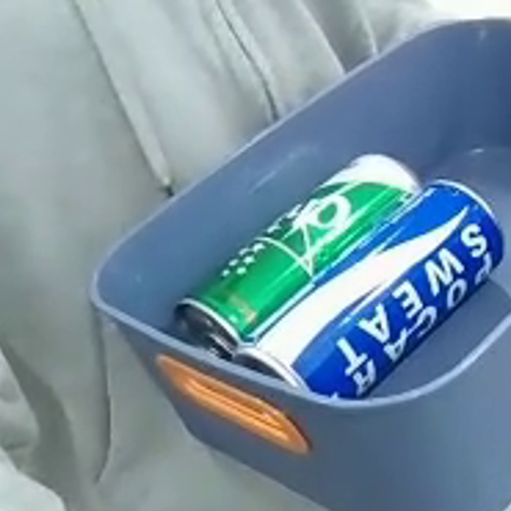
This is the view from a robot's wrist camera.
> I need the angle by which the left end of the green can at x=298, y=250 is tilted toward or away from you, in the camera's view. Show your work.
Ends: left x=195, y=340; right x=403, y=163
Axis, right to left (right, down, forward): (-0.70, 0.61, -0.38)
Result: Toward by 25 degrees.
